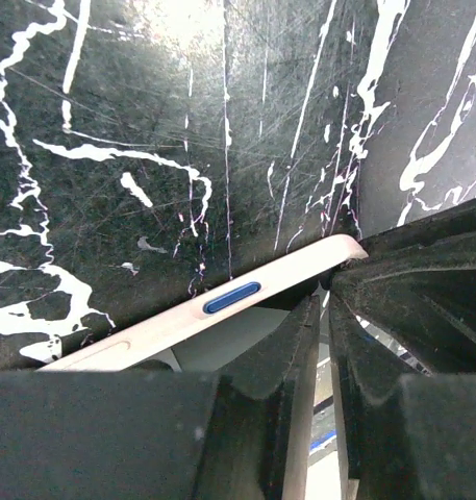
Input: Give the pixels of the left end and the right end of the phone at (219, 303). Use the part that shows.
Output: (47, 384) and (359, 237)
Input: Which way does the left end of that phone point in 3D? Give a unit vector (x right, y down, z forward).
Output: (-0.89, 0.39, -0.22)
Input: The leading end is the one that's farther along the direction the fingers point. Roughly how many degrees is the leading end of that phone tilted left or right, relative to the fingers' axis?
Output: 56° right
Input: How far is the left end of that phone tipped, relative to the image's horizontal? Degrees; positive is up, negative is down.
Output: -25
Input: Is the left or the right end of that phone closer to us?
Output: left
